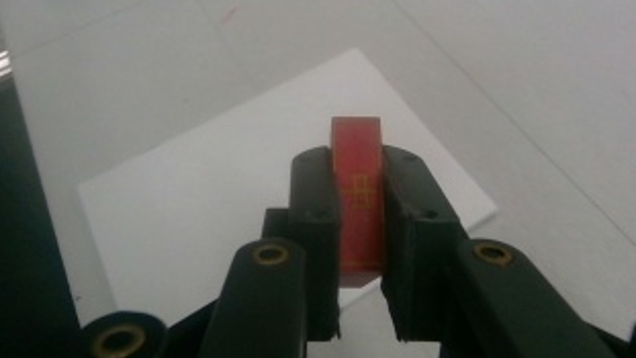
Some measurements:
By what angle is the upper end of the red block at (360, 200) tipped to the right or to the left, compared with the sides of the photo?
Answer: 3° left
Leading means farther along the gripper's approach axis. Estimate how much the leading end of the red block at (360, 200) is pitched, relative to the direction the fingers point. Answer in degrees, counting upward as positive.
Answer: 44
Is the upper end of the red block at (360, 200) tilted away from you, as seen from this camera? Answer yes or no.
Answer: Yes
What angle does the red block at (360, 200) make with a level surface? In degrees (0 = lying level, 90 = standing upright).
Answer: 1°
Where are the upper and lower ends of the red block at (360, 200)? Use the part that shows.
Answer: (356, 116) and (365, 287)
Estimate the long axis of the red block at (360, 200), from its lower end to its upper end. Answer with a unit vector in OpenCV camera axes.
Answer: x=-0.01, y=-0.90, z=0.43
